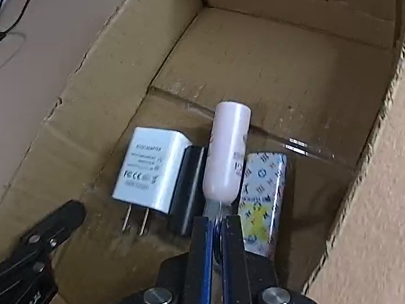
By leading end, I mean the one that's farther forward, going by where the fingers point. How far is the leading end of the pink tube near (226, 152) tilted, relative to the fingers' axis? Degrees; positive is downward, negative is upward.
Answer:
-61
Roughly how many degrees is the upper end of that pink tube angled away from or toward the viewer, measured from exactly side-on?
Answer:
Away from the viewer by 12°
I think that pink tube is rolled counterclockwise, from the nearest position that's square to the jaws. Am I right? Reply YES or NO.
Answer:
NO
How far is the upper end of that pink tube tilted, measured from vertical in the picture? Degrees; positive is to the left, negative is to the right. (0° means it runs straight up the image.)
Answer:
-9
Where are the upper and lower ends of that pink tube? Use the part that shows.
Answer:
(234, 102) and (218, 203)
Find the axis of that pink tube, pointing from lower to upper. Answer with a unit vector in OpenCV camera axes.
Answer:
(0.17, -0.96, 0.20)
